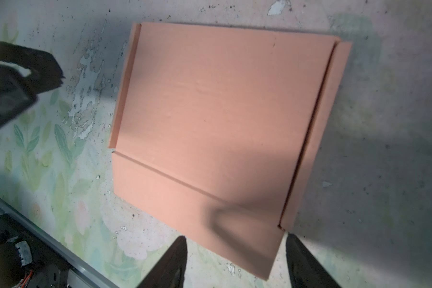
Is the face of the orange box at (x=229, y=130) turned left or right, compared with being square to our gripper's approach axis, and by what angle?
left by 22 degrees
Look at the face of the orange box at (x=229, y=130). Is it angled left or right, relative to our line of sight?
left
